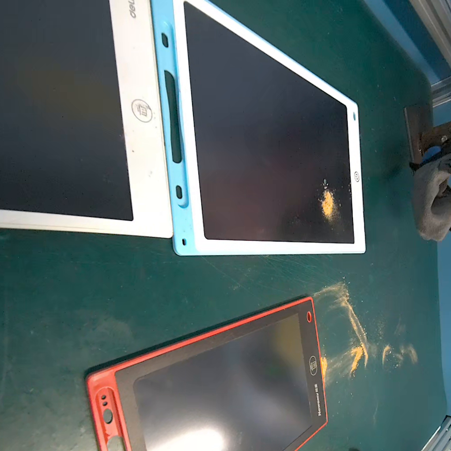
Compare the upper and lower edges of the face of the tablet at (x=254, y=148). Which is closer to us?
Lower
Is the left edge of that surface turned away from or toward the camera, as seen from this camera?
Toward
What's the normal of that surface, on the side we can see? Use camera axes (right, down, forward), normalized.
x=0.57, y=-0.14, z=-0.81
